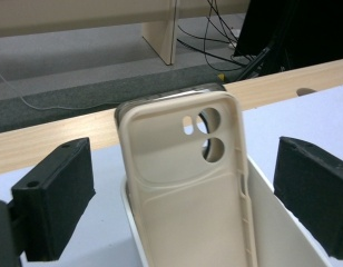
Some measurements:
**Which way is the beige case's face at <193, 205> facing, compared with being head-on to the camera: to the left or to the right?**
Right.

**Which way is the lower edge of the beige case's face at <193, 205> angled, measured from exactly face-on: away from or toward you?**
Away.

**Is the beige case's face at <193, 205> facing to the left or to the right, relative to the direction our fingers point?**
Right.

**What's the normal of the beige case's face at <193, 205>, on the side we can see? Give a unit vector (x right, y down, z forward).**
(0.29, 0.12, -0.95)

